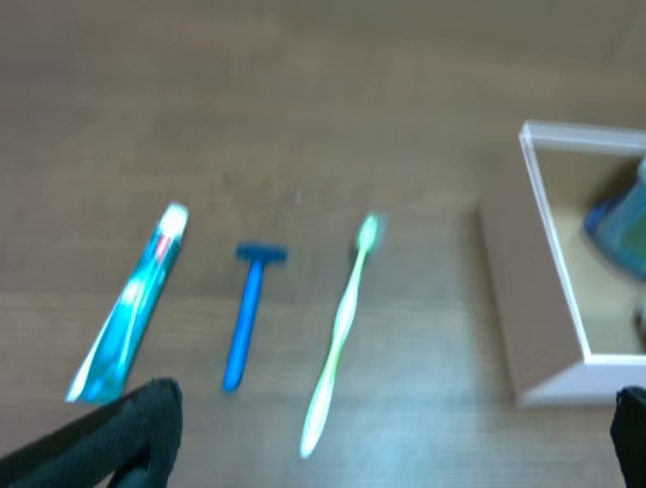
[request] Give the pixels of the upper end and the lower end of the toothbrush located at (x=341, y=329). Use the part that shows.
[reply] (x=373, y=213) and (x=305, y=459)
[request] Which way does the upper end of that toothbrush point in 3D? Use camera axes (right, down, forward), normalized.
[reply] (0.28, -0.85, 0.45)
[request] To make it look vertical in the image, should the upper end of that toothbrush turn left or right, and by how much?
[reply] Turn it 16 degrees left.
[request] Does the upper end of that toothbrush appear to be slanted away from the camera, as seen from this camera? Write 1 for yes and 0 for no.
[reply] 1
